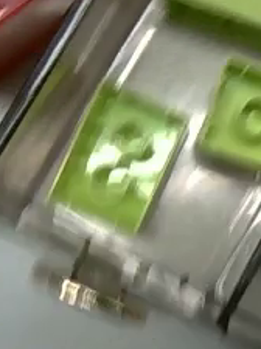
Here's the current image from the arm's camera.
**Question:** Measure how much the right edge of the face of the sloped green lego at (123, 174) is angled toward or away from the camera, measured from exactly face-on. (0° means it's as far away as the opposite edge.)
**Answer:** 5° toward

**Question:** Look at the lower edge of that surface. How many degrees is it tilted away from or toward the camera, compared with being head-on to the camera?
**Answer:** 7° toward

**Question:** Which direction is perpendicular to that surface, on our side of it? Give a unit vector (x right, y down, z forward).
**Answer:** x=-0.08, y=-0.12, z=-0.99

